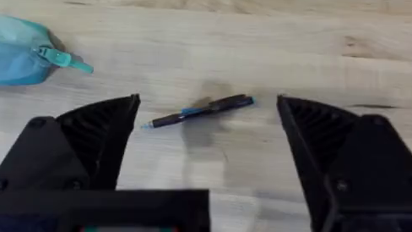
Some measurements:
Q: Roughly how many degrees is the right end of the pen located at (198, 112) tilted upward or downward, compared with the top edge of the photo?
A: Up by 16 degrees.
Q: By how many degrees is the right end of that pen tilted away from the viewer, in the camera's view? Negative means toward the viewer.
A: -6
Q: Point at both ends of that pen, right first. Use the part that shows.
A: (252, 97) and (142, 127)
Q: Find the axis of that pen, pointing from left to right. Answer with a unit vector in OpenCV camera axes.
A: x=0.96, y=-0.26, z=-0.08
